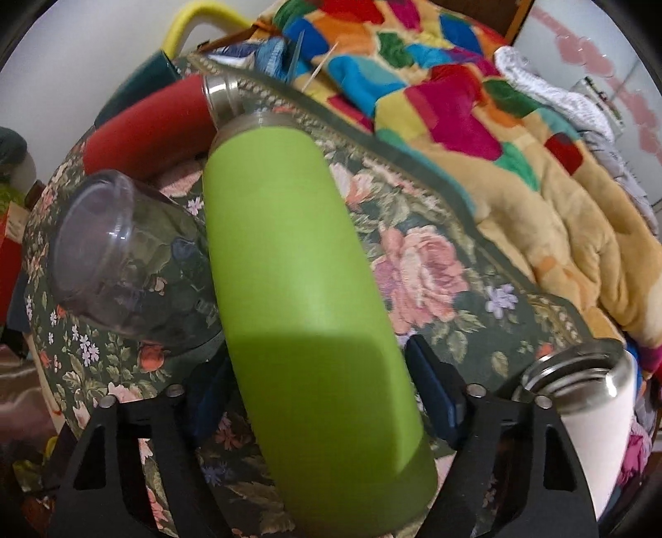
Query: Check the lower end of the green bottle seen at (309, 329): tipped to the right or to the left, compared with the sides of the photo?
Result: Right
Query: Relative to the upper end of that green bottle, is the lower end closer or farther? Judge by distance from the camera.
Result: Closer
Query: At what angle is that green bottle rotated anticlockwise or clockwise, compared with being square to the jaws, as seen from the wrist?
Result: Anticlockwise by 21 degrees
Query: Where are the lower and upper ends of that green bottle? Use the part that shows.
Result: (385, 533) and (247, 114)
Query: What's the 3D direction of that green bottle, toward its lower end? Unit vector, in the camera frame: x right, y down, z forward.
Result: (0.32, 0.91, -0.27)
